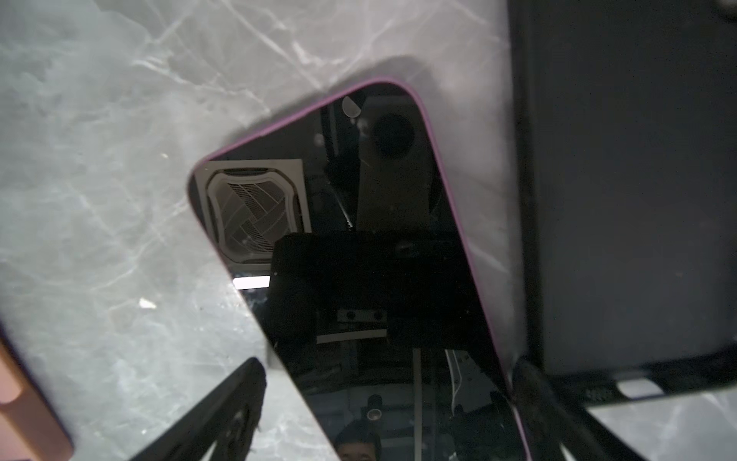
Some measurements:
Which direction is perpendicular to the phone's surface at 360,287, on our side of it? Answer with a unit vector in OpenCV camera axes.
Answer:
[-0.10, 0.26, -0.96]
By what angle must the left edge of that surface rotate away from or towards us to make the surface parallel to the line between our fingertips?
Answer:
turn it 3° towards us
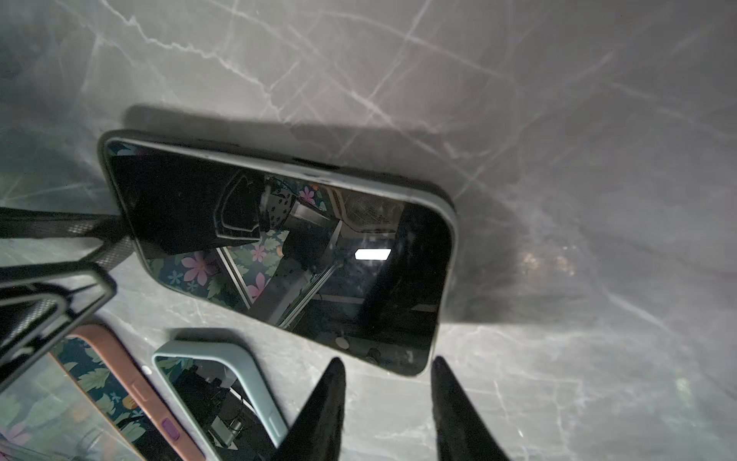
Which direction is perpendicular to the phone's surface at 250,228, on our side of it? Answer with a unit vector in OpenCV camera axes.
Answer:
[-0.26, 0.45, -0.86]
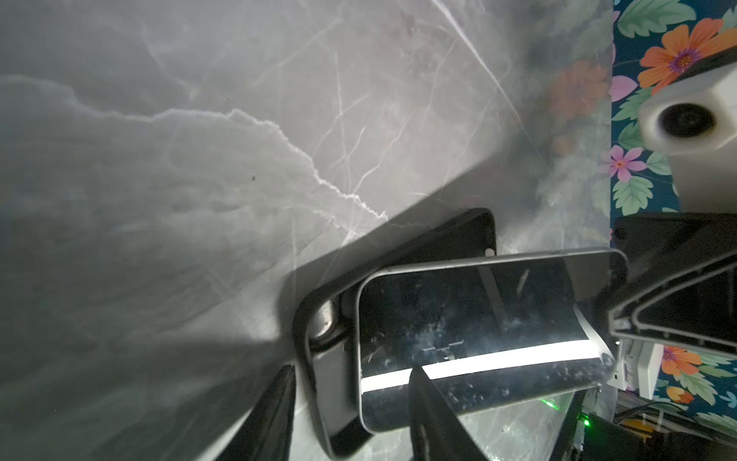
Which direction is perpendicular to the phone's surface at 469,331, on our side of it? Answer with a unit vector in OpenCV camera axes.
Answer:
[0.25, 0.00, -0.97]
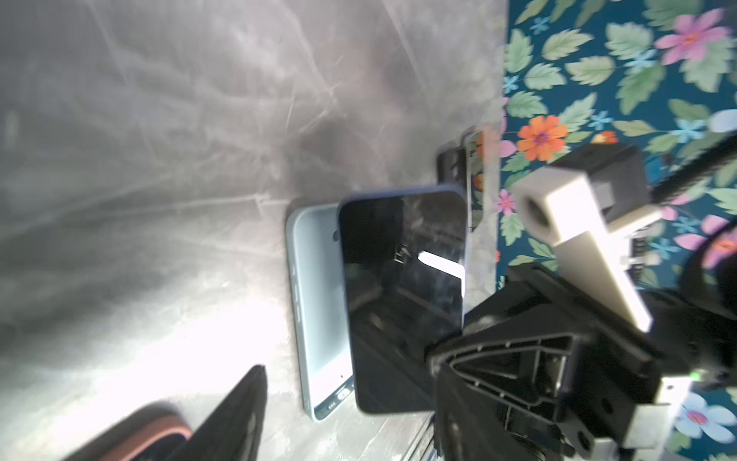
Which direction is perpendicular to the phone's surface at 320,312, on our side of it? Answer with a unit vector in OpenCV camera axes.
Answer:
[0.78, 0.09, -0.61]
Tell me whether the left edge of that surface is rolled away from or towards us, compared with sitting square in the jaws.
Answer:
towards
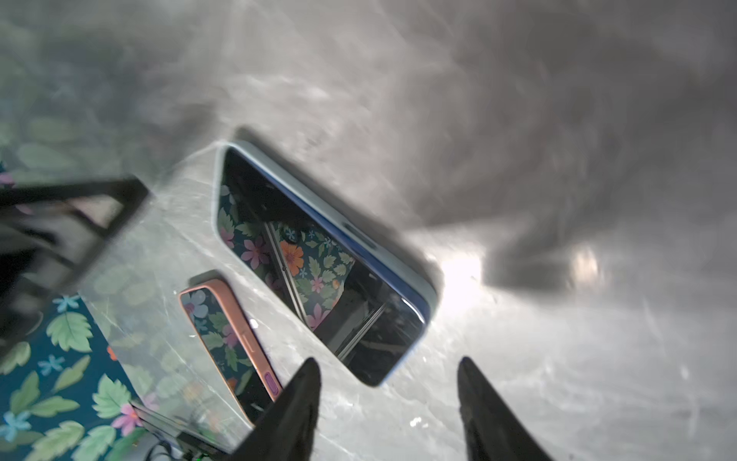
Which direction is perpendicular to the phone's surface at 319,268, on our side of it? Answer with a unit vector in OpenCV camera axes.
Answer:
[-0.50, 0.35, -0.79]
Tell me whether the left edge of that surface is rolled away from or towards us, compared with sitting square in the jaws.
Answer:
away
